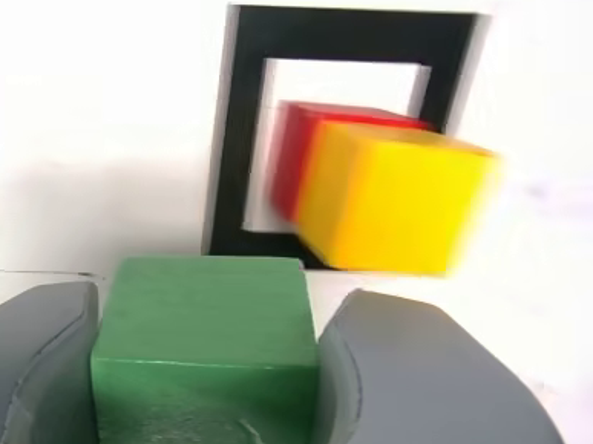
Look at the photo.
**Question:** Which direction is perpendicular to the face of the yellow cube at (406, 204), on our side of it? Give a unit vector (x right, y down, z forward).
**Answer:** [0.28, 0.27, -0.92]

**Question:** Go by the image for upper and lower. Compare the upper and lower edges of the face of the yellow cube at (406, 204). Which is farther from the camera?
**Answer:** The lower edge

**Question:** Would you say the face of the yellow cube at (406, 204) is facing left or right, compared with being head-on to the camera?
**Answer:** Right

